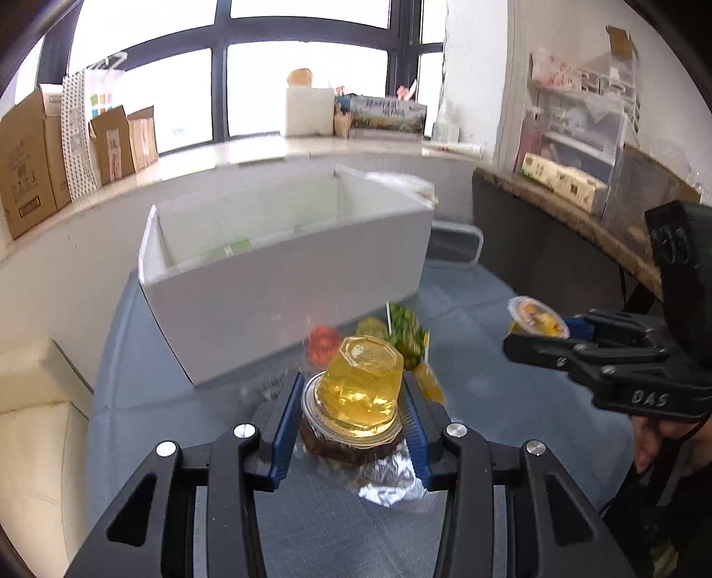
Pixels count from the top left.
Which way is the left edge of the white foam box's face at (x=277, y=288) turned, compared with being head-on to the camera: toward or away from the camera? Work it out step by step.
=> Normal (right, down, forward): x=0.56, y=0.52, z=-0.64
Result: toward the camera
